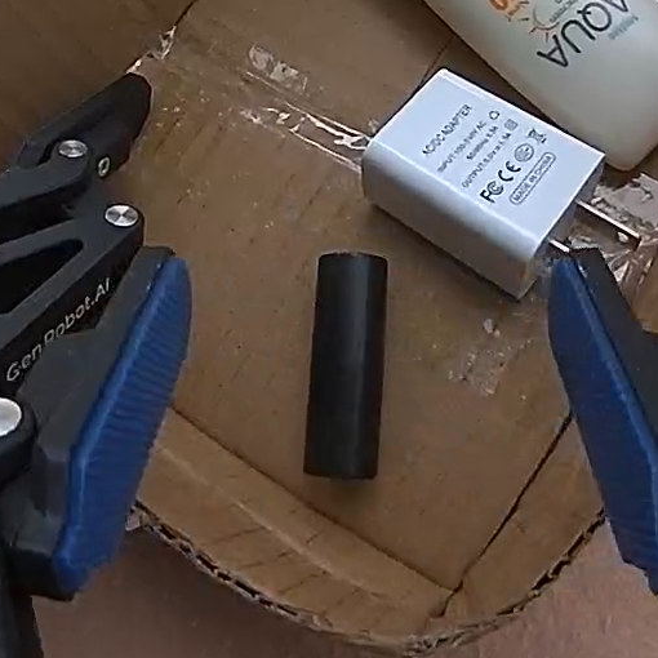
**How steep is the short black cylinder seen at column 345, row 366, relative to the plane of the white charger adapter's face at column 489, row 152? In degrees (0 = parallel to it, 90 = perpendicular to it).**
15 deg

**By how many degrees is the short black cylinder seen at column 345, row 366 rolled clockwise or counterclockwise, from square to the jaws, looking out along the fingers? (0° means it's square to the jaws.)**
2 deg clockwise

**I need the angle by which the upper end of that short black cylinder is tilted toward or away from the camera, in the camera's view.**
5 deg away from the camera

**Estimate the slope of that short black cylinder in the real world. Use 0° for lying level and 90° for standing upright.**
2 deg

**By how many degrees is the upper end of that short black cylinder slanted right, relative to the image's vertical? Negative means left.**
2

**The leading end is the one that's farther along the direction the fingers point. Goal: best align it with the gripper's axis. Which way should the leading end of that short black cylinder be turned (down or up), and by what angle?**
turn it 48 deg down

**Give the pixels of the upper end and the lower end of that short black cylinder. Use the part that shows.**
column 349, row 251 and column 342, row 479

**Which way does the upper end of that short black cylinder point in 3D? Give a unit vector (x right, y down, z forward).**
x=0.04, y=-0.99, z=0.13

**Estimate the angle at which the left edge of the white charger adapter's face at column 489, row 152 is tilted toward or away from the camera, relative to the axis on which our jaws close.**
3 deg away from the camera

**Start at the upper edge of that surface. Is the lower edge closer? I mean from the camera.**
yes

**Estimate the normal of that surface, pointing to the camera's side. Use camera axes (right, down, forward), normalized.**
x=-0.09, y=-0.39, z=-0.92

